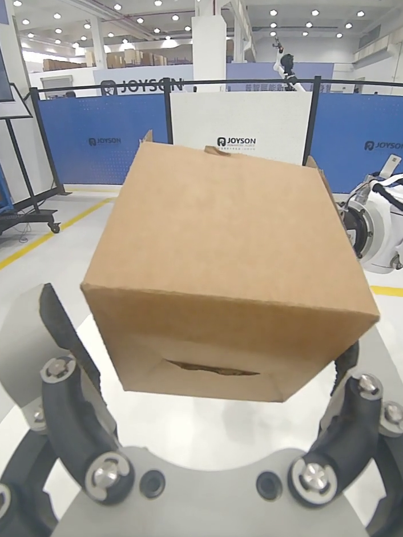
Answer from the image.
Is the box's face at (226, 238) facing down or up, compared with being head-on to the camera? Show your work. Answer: Normal (right, down, forward): [0.04, -0.68, -0.73]
Result: Up.
